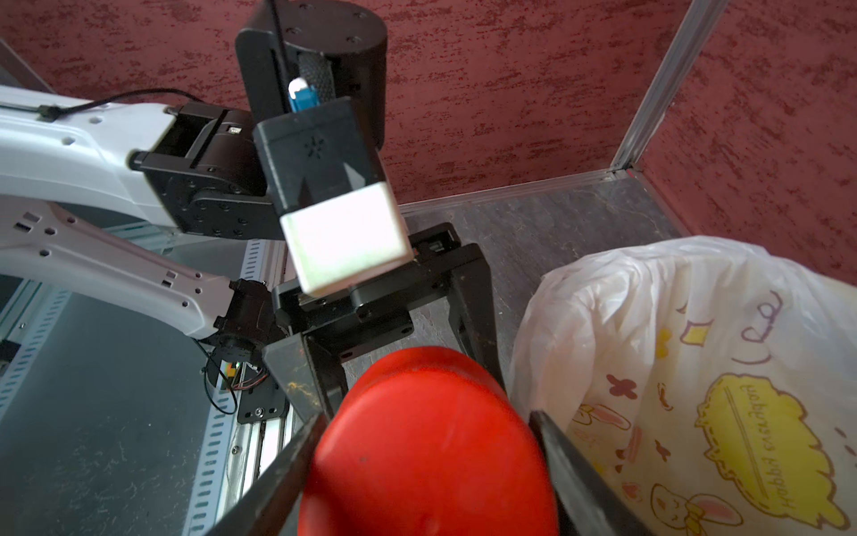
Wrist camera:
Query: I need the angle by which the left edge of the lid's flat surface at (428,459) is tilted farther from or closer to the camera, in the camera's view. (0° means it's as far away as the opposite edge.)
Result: 0°
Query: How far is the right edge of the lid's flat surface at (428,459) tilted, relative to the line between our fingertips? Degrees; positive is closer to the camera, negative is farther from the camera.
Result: 0
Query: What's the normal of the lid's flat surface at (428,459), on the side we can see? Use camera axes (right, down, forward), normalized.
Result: x=0.01, y=-0.21, z=-0.98
